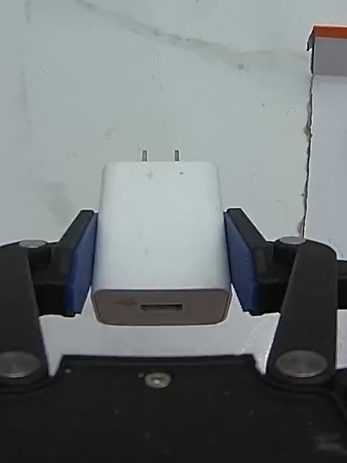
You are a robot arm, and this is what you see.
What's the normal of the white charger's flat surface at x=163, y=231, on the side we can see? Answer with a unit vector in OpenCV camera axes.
x=0.04, y=-0.61, z=-0.79
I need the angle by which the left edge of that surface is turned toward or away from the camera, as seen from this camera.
Toward the camera by 2°.
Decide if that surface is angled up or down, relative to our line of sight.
Up.
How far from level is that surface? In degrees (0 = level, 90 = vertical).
13°.
